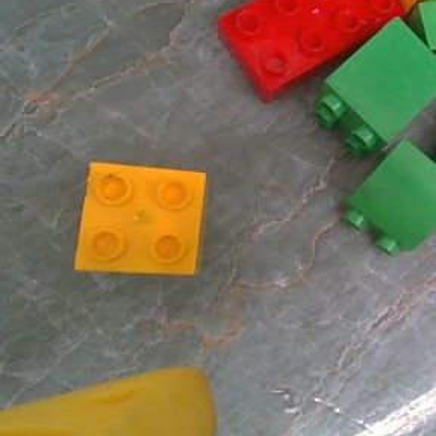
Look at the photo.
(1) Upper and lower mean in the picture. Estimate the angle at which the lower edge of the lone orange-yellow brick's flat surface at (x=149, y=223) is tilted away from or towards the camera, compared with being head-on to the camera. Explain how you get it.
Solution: Normal (right, down, forward): [-0.05, -0.05, -1.00]
Result: towards by 2 degrees
